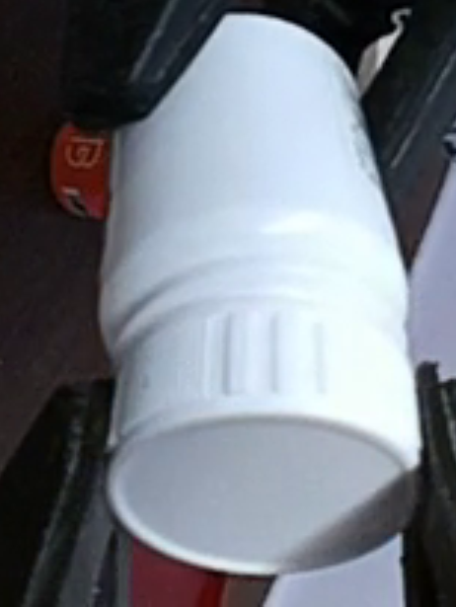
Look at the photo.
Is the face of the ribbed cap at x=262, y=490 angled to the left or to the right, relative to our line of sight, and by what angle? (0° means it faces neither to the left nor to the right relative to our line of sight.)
0 degrees
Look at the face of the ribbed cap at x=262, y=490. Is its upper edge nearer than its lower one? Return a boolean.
True
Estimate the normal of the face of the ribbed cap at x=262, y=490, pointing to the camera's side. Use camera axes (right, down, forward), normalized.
x=-0.03, y=0.67, z=-0.74
